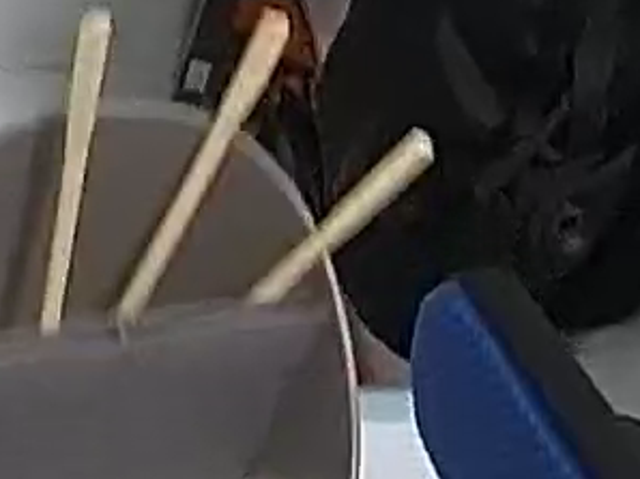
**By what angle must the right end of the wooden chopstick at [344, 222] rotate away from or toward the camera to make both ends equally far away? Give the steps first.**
Ends: right [430, 138]; left [255, 303]
Axis, left to right (right, down, forward): (0.69, -0.64, -0.33)
Result: Turn it away from the camera by 18°

